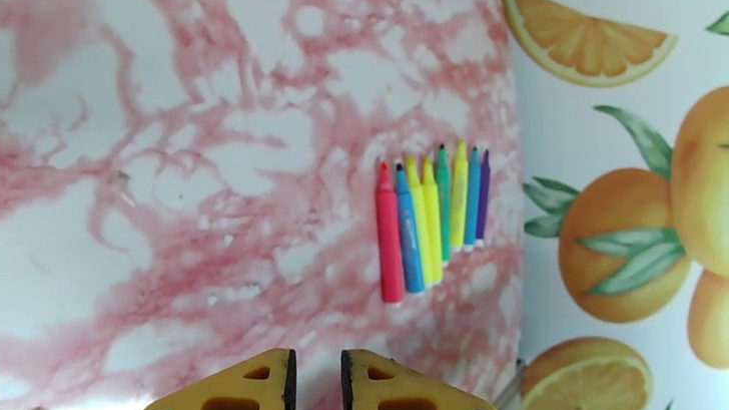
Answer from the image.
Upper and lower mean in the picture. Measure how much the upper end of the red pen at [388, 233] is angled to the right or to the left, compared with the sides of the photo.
left by 4 degrees
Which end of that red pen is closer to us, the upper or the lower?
upper
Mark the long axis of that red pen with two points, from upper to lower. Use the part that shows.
[382, 162] and [393, 302]
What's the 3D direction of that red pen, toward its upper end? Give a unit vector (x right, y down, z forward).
(-0.09, -0.99, -0.13)
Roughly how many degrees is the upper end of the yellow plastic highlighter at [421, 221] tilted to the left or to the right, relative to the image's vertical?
left by 9 degrees
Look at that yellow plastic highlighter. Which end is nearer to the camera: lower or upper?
upper
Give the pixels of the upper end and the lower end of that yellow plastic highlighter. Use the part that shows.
[410, 157] and [430, 285]
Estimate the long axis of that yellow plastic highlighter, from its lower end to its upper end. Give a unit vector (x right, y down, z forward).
(-0.18, -0.97, -0.15)
